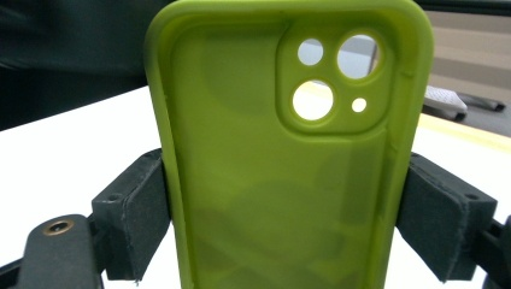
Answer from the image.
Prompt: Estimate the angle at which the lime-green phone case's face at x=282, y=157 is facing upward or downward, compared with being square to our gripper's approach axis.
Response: down by 2 degrees

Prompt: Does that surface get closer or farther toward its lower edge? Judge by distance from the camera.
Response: farther

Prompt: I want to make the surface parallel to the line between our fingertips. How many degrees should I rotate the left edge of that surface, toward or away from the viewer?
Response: turn it away from the viewer by 2 degrees

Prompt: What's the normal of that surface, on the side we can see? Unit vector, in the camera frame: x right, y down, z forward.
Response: (0.04, 0.34, -0.94)

